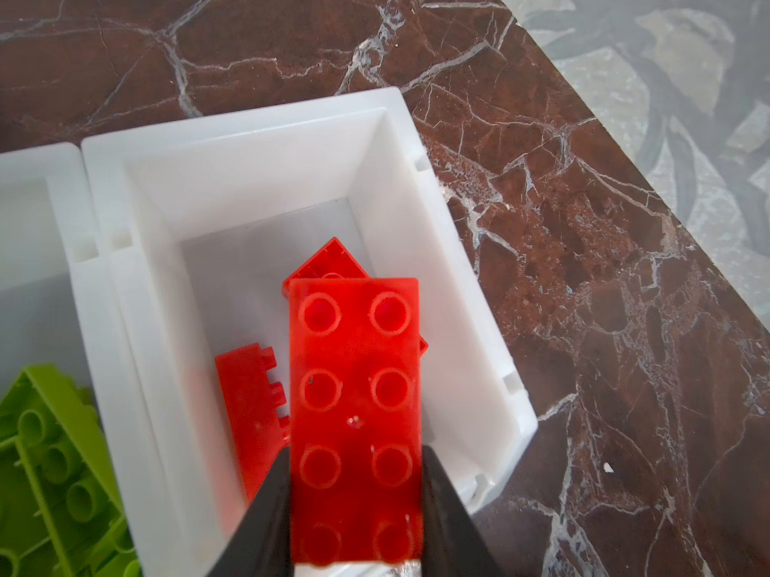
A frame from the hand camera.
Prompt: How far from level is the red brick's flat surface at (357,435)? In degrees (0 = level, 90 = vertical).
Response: 13°

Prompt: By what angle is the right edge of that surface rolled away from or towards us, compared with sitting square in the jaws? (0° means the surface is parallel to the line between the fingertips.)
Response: Away from us by 3°

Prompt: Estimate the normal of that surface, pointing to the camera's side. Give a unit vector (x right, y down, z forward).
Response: [0.14, -0.08, -0.99]

